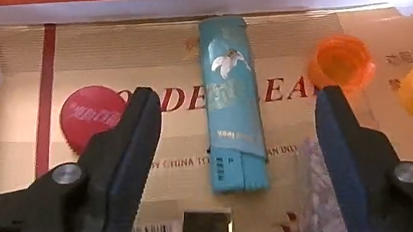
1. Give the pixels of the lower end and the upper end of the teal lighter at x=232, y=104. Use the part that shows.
x=242, y=192 and x=222, y=16
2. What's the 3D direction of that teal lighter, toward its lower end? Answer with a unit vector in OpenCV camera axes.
x=0.07, y=0.91, z=-0.40
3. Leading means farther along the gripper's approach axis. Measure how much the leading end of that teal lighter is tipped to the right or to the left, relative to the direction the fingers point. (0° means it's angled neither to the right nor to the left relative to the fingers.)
To the left by 7 degrees.
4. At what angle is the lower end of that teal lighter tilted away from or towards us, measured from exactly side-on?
Towards us by 26 degrees.
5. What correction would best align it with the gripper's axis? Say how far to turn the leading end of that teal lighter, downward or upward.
Turn it downward by 34 degrees.
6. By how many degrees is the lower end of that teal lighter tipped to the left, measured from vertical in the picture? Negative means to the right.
-7
